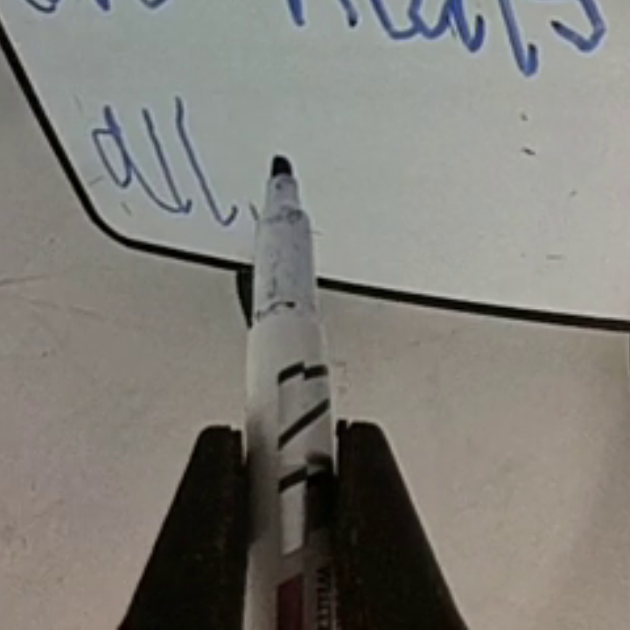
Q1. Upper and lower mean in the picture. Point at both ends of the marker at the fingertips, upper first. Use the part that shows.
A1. (x=285, y=158) and (x=295, y=629)

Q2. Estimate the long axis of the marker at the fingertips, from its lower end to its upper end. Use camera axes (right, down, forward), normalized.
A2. (-0.04, -0.73, 0.68)

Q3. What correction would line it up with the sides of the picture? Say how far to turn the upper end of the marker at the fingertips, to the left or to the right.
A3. turn it to the right by 1 degree

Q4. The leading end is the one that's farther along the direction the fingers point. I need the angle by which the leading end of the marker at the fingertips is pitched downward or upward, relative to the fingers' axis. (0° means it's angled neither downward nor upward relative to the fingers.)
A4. upward by 1 degree

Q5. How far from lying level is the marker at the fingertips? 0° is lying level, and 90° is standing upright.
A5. 18 degrees

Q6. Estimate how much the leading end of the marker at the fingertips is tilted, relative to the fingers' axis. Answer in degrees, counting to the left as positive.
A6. 1

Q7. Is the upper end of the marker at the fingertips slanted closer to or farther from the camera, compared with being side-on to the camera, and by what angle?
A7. farther from the camera by 41 degrees

